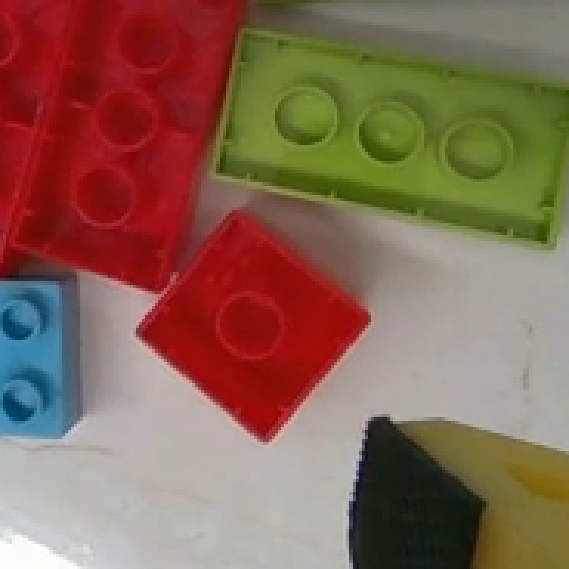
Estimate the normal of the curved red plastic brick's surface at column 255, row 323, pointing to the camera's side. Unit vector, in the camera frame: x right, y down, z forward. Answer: [-0.05, 0.08, -1.00]
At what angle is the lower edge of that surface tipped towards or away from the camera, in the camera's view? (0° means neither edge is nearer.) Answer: Away by 6°.
